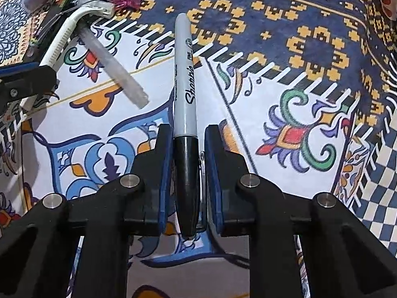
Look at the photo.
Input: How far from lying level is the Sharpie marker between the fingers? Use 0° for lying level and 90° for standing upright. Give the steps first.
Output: Ends: upper (183, 13); lower (188, 237)
Axis, lower to upper (right, down, forward): [-0.05, -0.93, 0.36]
Up: [-0.14, -0.21, -0.97]
Result: 8°
